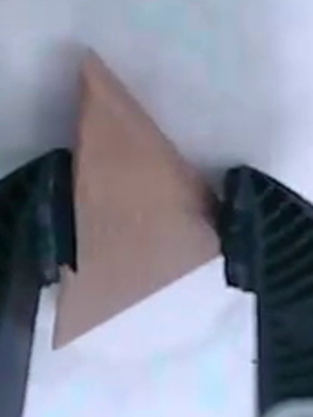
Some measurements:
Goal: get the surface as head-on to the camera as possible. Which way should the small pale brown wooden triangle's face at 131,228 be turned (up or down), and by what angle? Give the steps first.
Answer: Normal (right, down, forward): [0.00, 0.54, -0.84]
Result: turn it 34 degrees up
